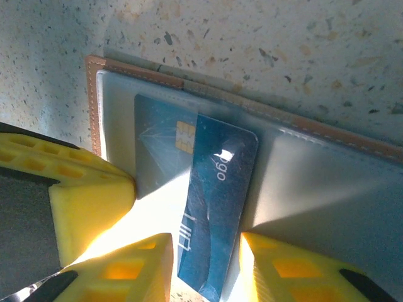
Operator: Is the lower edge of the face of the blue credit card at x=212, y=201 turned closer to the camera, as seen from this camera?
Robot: no
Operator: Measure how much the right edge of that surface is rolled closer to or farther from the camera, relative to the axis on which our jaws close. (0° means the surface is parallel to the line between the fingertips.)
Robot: 34° closer
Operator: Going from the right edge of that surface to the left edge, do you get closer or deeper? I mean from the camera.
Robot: deeper
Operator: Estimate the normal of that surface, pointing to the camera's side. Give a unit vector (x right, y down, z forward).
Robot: [-0.56, 0.33, -0.76]
